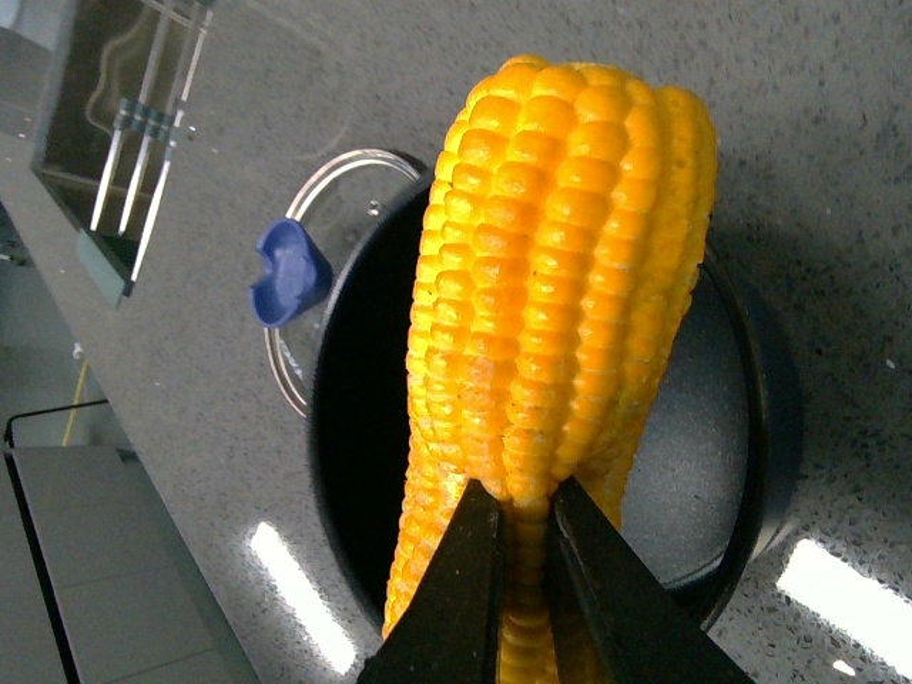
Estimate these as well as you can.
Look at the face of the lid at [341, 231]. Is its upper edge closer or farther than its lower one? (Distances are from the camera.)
farther

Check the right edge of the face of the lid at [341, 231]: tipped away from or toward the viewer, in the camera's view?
toward the viewer

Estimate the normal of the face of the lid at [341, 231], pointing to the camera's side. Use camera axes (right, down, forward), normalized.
x=-0.66, y=-0.11, z=-0.74

